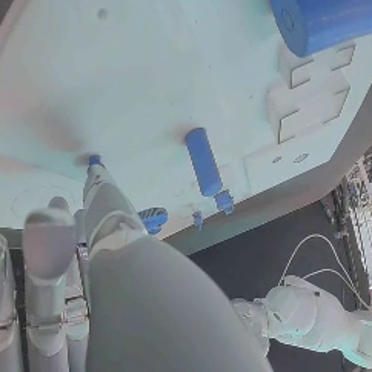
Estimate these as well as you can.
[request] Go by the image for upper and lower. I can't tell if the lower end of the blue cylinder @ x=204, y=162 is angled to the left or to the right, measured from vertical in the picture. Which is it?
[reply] right
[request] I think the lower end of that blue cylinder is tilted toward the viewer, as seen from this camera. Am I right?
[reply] yes
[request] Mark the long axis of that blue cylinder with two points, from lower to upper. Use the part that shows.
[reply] x=215, y=195 and x=193, y=129
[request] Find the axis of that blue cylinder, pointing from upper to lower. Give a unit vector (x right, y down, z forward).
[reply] (0.31, 0.88, -0.37)
